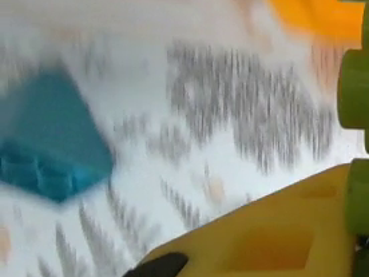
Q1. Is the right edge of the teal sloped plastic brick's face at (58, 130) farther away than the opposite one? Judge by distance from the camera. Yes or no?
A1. yes

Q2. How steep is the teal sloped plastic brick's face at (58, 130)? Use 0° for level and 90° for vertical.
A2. 90 degrees

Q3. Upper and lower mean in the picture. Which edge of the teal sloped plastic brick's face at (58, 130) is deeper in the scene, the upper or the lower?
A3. upper

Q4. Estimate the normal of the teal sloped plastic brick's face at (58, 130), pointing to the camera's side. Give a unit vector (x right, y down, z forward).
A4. [0.66, -0.38, -0.65]

